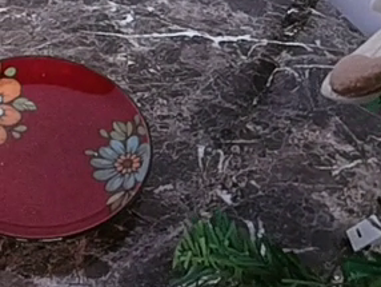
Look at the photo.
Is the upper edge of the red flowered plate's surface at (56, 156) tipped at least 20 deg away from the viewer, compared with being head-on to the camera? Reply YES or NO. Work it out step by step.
Normal (right, down, forward): x=0.26, y=-0.68, z=-0.69
Result: YES

